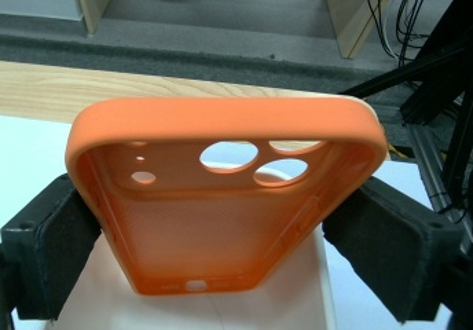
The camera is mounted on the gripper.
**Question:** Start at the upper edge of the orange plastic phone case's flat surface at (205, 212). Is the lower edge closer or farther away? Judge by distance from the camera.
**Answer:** farther away

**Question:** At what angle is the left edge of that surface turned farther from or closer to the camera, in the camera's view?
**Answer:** 8° closer

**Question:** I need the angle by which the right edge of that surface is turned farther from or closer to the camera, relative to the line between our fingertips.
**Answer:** 2° farther

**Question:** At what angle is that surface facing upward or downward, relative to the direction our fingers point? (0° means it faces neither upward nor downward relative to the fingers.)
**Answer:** 35° down

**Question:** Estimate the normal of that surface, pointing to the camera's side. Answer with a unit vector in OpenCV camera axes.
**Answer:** [0.13, 0.79, -0.60]

